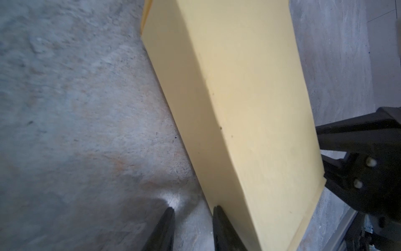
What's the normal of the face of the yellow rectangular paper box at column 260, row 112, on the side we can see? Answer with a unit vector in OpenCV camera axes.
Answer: (0.57, -0.10, -0.82)
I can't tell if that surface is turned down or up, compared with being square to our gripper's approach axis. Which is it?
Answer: Up
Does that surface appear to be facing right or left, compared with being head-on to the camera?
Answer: Right
